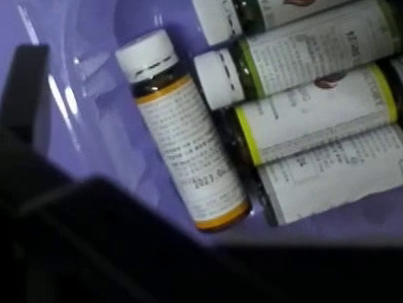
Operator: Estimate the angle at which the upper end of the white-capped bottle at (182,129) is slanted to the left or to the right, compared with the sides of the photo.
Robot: left by 28 degrees
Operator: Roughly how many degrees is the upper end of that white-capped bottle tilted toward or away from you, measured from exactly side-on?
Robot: toward by 6 degrees
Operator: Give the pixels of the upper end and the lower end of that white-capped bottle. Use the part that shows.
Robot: (135,39) and (232,223)
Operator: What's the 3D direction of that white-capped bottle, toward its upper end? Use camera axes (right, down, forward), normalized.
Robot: x=-0.46, y=-0.88, z=-0.14
